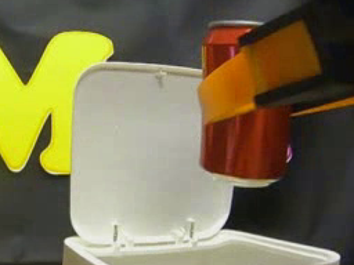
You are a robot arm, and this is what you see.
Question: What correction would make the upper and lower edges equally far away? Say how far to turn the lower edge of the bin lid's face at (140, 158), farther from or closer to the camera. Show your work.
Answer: Normal (right, down, forward): x=0.47, y=0.00, z=-0.89
Result: Turn it 4° closer to the camera.

